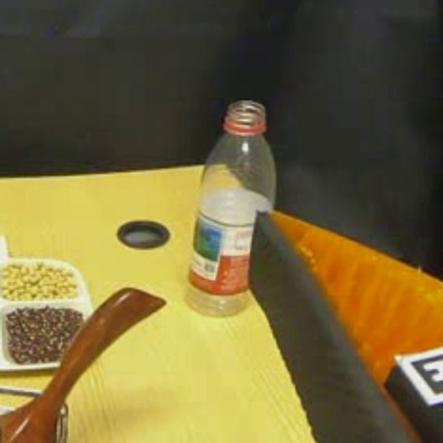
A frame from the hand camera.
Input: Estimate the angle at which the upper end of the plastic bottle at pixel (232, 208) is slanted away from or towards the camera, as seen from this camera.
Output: 27 deg towards the camera
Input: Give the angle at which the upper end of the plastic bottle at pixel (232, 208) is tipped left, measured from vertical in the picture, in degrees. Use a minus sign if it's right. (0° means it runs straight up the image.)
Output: -10
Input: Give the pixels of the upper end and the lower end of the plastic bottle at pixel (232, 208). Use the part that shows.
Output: (249, 101) and (209, 315)
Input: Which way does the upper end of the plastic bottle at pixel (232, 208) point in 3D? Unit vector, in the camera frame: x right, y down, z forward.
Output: (0.12, -0.88, -0.45)
